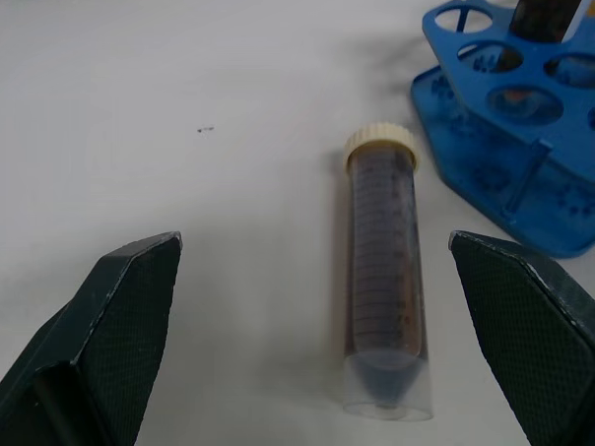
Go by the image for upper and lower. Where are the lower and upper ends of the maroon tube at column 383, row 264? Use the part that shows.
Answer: column 388, row 420 and column 377, row 122
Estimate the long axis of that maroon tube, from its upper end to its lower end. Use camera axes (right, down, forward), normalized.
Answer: [-0.09, 0.84, -0.54]
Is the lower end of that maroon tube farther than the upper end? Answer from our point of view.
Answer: no
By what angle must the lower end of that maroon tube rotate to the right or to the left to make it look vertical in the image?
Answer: turn it to the left by 2°
